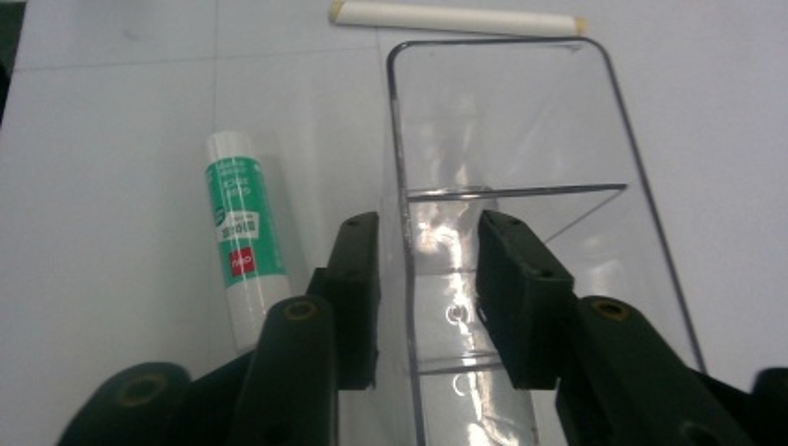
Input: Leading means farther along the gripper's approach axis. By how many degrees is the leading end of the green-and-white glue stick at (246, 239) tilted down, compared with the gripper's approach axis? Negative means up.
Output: -54
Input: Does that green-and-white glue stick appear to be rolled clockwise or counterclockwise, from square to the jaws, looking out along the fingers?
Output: Counterclockwise
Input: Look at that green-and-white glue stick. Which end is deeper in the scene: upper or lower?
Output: Upper
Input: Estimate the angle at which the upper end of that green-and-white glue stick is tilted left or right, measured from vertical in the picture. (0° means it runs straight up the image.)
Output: Left by 8 degrees
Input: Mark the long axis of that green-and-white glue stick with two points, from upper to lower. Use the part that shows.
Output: (230, 132) and (262, 346)
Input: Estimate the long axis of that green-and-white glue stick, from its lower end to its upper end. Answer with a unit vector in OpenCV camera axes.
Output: [-0.25, -0.92, 0.29]
